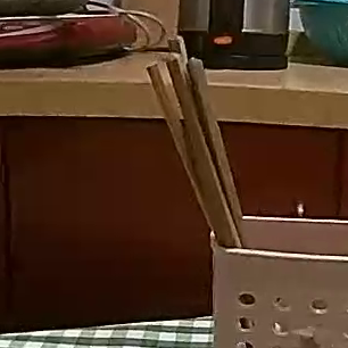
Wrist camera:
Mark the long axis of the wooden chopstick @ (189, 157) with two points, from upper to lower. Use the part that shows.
(151, 64) and (228, 250)

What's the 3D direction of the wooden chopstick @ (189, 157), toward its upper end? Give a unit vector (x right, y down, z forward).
x=-0.38, y=-0.88, z=-0.27

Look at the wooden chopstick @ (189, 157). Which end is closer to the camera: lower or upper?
Upper.

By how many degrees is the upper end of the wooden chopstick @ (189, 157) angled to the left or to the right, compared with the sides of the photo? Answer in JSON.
{"direction": "left", "degrees": 22}

